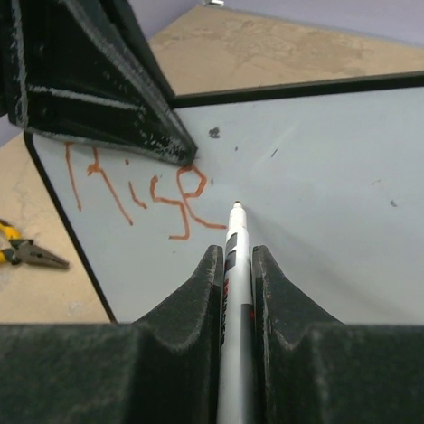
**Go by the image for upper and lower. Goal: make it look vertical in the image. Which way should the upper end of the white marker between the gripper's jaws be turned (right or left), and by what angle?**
0 degrees

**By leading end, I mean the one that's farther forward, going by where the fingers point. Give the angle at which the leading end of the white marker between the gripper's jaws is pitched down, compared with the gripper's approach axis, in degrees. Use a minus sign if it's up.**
25

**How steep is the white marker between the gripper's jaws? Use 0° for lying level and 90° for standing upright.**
29 degrees

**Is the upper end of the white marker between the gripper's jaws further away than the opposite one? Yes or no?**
yes

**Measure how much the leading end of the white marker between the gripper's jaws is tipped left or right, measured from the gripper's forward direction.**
left by 1 degree

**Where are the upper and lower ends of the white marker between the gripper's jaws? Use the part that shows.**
(237, 202) and (237, 423)

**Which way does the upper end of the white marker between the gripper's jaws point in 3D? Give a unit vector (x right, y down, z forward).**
(0.06, -0.37, 0.93)

